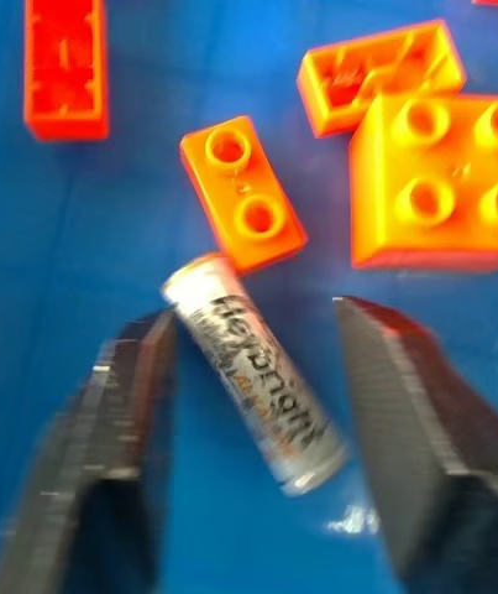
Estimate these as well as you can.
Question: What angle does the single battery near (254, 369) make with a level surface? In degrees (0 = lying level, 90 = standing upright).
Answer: 2°

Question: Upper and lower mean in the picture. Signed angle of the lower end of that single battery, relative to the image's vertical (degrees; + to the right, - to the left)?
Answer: 32

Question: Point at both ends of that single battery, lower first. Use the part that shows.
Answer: (325, 482) and (187, 264)

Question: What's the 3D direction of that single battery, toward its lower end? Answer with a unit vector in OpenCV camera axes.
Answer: [0.54, 0.83, -0.15]

